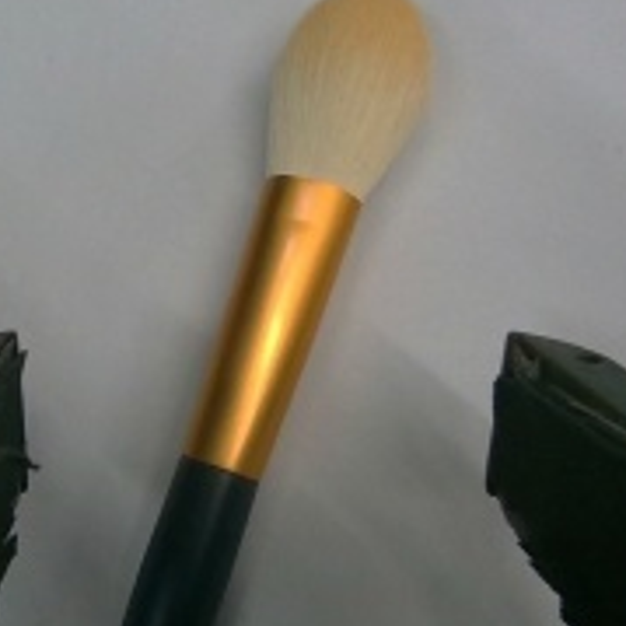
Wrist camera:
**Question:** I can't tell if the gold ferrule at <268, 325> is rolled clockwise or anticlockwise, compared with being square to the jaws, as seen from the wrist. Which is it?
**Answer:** clockwise

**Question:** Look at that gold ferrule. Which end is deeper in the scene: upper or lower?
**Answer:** the upper end

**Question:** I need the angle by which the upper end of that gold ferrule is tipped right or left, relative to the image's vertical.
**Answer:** 17° right

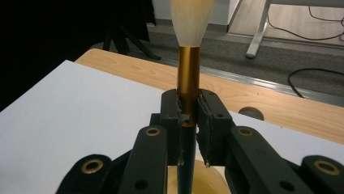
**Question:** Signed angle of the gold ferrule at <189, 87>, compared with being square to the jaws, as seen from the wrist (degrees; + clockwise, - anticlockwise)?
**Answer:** -3

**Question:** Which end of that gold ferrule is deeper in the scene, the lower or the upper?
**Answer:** the lower end

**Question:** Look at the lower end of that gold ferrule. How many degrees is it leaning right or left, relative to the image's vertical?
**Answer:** 2° right

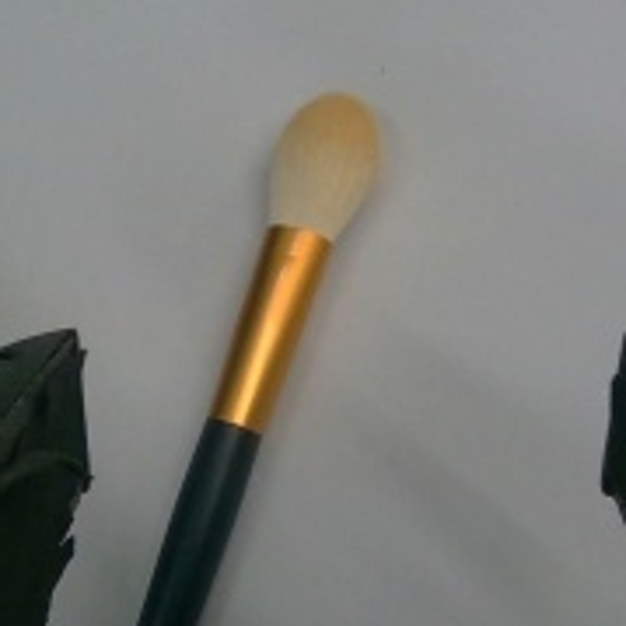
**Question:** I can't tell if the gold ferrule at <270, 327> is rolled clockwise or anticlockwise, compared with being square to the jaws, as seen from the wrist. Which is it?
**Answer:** clockwise

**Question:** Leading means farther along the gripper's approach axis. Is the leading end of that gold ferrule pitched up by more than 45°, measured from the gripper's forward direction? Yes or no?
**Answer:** yes

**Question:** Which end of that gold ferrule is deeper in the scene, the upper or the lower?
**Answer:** the upper end

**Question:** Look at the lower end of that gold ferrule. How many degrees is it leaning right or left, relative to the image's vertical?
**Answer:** 18° left

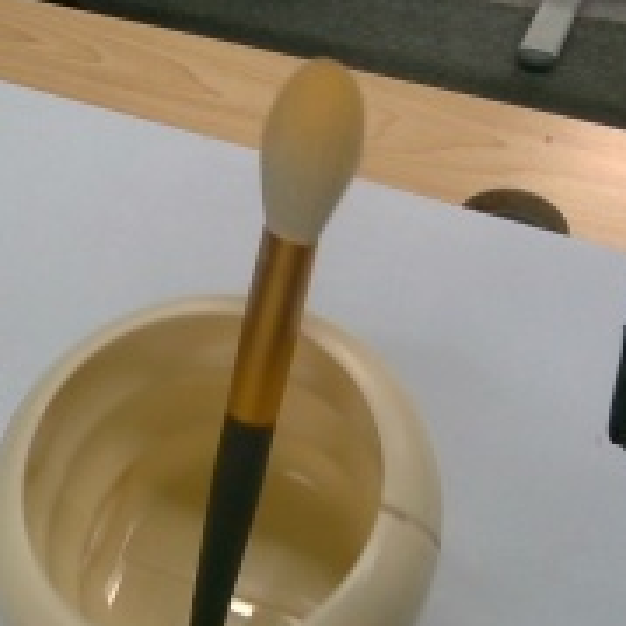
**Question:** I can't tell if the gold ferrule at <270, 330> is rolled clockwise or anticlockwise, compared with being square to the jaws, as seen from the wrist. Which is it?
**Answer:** clockwise

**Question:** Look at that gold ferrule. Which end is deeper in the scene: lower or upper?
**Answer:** the lower end

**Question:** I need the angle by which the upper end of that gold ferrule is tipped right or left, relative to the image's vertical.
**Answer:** 13° right

